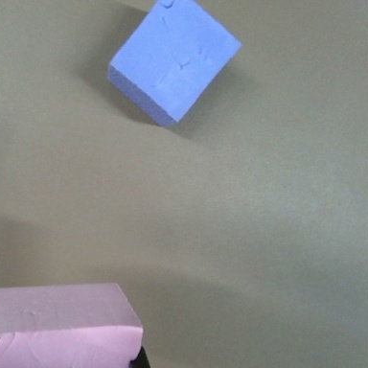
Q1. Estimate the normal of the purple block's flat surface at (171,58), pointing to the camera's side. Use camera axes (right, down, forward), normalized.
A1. x=0.25, y=0.08, z=-0.97

